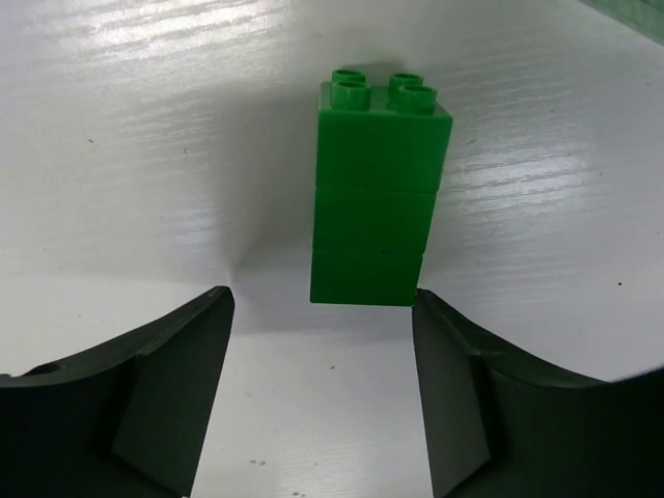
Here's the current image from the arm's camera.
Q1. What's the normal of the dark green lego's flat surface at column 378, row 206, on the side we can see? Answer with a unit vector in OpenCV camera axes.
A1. [-0.01, 0.52, -0.86]

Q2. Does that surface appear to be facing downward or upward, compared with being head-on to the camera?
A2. down

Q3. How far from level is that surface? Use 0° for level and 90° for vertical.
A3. 2 deg

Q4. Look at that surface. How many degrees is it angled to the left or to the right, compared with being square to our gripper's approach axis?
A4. 0 deg

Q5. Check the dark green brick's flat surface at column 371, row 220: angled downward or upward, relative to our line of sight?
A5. down

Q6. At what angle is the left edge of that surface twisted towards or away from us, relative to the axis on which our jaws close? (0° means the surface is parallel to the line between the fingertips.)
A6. 0 deg

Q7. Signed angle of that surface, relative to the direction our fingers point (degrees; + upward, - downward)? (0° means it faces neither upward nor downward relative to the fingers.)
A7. 18

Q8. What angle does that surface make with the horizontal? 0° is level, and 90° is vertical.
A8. 2 deg

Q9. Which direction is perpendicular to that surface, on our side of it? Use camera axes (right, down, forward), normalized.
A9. [-0.01, 0.53, -0.85]

